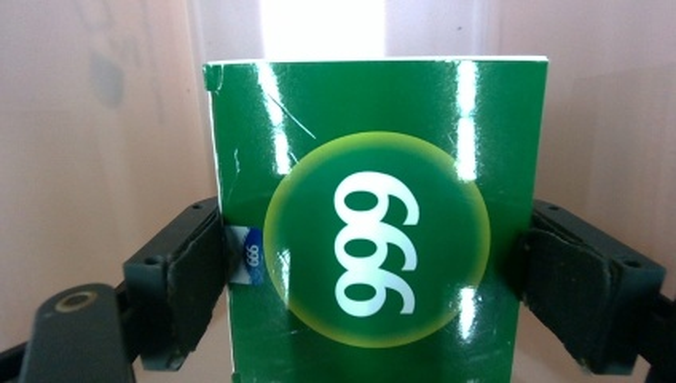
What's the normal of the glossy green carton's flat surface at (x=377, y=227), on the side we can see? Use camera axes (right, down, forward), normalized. [-0.05, 0.20, -0.98]
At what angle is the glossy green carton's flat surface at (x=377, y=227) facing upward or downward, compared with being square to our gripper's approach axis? Upward by 6 degrees.
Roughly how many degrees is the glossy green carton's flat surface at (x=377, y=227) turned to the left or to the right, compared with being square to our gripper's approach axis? To the left by 4 degrees.
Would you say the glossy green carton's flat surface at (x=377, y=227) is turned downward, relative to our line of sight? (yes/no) Yes.
